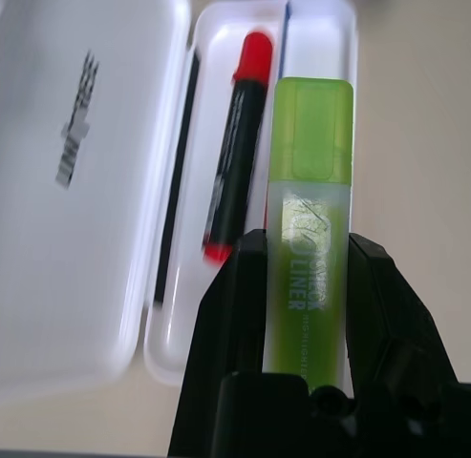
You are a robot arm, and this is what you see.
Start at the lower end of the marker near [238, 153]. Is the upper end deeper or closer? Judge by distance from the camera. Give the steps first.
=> Ends: upper [259, 31]; lower [219, 262]
Axis, lower to upper (right, down, forward): (0.16, -0.96, 0.22)
Result: Deeper.
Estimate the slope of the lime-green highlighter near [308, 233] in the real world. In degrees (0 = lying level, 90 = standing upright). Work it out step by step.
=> Ends: upper [313, 77]; lower [303, 390]
Axis, lower to upper (right, down, forward): (0.05, -1.00, 0.07)
Up: (-0.23, -0.24, -0.94)
Result: 9°.
